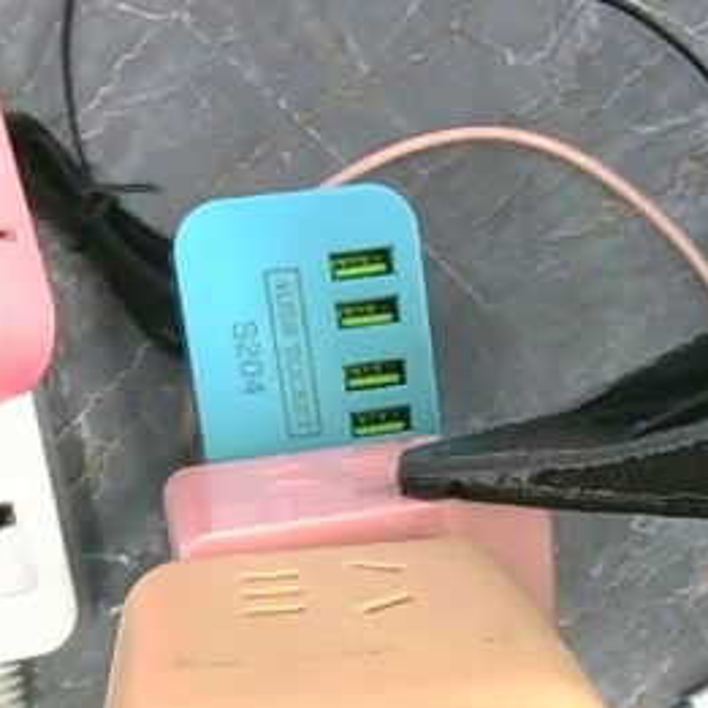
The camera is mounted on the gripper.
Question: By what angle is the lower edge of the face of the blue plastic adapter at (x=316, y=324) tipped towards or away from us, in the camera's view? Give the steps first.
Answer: Normal (right, down, forward): (0.06, -0.20, -0.98)
Result: towards by 13 degrees

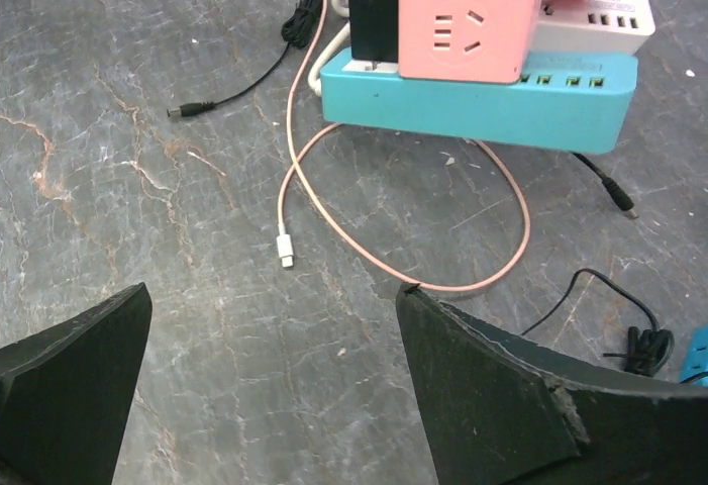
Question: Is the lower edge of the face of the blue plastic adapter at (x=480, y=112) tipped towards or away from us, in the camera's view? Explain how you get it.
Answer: Normal (right, down, forward): (-0.33, 0.60, -0.73)
Result: away

